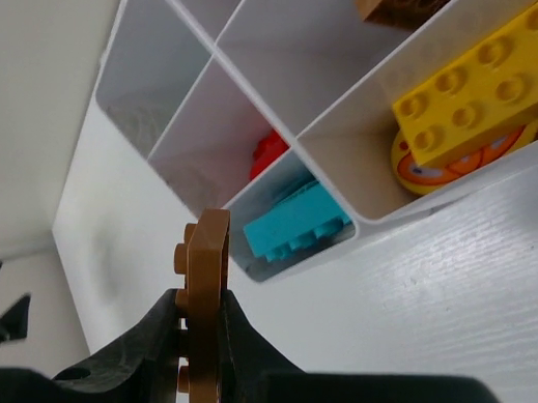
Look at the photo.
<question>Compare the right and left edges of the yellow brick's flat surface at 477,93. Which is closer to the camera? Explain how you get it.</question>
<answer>Normal (right, down, forward): (-0.71, 0.03, -0.71)
Result: The right edge</answer>
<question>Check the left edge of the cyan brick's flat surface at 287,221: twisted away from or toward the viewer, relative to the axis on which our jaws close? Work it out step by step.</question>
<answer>Normal (right, down, forward): (-0.46, 0.06, -0.89)
Line between the fingertips: (0.99, 0.01, 0.12)
Result: Away from the viewer</answer>
